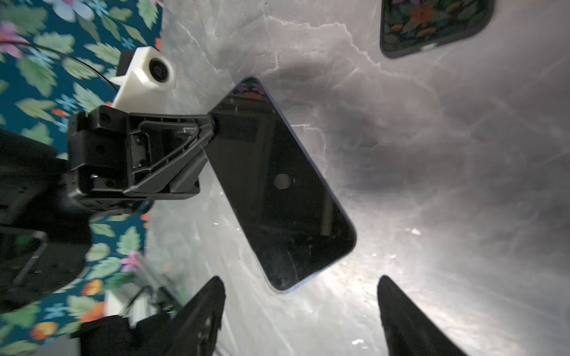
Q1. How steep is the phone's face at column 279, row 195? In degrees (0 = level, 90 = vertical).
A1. 21 degrees

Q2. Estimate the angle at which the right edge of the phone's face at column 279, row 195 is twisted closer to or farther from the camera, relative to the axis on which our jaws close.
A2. 18 degrees closer to the camera

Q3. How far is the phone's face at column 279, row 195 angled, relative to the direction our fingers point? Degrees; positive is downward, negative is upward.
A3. -36

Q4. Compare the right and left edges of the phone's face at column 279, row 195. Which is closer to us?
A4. The right edge

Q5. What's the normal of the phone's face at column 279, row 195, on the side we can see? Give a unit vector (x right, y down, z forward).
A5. (-0.36, -0.13, -0.92)

